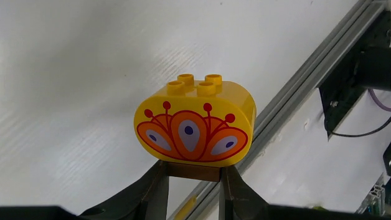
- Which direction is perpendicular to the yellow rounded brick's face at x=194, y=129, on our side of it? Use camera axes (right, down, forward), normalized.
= [-0.23, 0.46, -0.86]
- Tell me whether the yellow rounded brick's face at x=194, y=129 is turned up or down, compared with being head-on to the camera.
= Down
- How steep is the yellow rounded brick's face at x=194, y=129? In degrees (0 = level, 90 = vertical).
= 49°
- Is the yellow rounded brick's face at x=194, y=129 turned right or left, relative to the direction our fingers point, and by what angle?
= Left by 13°
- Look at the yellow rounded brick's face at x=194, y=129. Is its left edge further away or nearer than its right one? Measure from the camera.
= Further away
